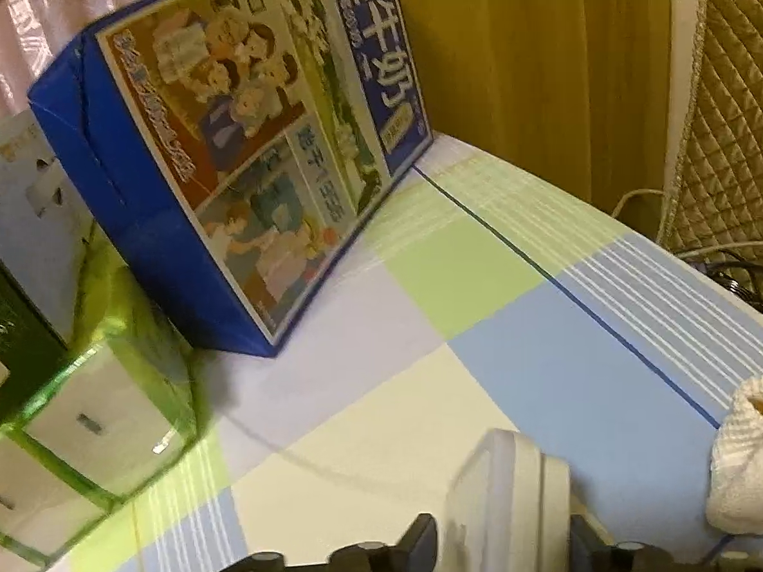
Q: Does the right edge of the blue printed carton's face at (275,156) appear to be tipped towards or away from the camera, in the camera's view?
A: away from the camera
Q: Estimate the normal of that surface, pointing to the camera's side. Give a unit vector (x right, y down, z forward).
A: [0.85, 0.05, -0.52]
